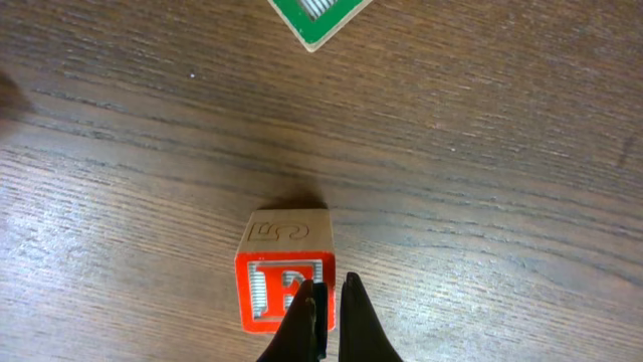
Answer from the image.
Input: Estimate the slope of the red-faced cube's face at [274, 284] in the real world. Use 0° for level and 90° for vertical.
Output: 6°
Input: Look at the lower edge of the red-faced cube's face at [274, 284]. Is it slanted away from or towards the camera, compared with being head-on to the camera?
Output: away
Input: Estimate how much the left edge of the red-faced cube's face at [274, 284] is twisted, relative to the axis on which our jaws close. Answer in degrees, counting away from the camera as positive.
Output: 2
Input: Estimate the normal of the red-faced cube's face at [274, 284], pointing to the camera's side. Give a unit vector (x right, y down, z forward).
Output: (-0.04, 0.24, -0.97)
